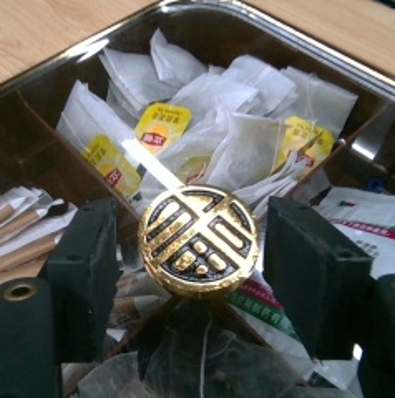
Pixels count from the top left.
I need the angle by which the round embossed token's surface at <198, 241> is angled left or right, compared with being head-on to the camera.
3 deg right.
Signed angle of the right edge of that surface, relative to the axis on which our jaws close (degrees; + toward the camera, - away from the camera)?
3
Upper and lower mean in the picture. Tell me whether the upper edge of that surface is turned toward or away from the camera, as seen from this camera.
Away from the camera.
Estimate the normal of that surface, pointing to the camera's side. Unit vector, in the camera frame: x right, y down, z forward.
[0.04, -0.56, -0.83]
